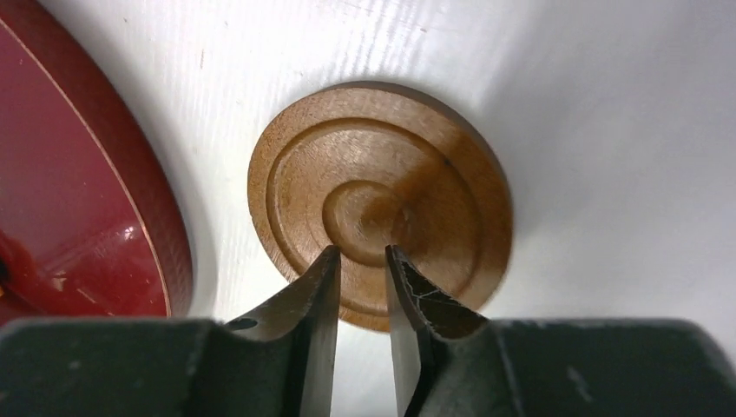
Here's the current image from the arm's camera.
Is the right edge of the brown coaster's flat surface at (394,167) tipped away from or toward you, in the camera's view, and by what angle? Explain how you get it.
Normal (right, down, forward): [-0.35, 0.47, -0.81]
Result: 18 degrees toward
